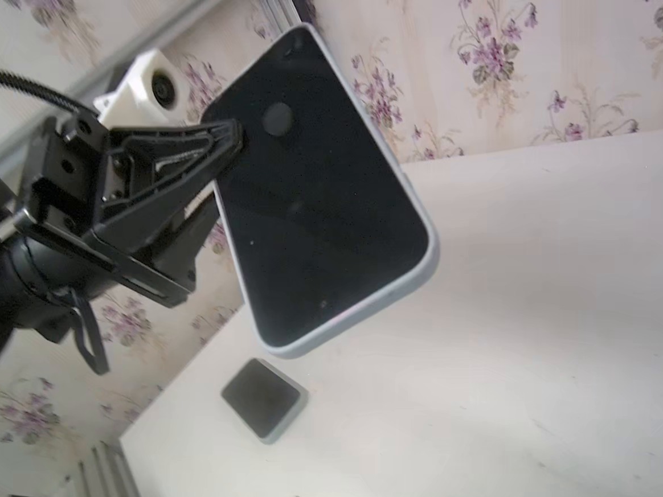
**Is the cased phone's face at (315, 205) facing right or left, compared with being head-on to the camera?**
left

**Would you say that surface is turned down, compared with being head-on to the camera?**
no

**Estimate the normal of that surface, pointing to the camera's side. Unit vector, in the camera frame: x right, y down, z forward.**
[-0.42, -0.44, -0.79]

